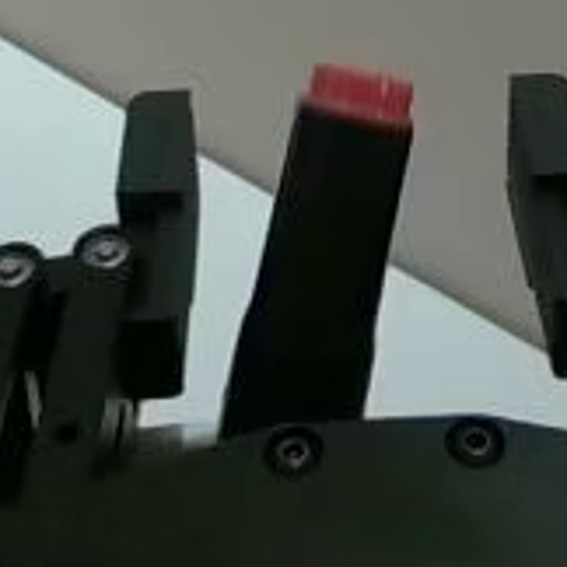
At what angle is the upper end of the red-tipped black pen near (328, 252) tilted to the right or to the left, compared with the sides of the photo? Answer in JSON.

{"direction": "right", "degrees": 11}

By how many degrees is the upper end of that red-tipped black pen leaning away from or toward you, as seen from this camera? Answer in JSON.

{"direction": "toward", "degrees": 7}

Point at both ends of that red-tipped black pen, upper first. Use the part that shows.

(364, 68) and (290, 451)

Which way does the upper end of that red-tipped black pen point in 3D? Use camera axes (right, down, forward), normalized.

(0.20, -0.97, -0.14)

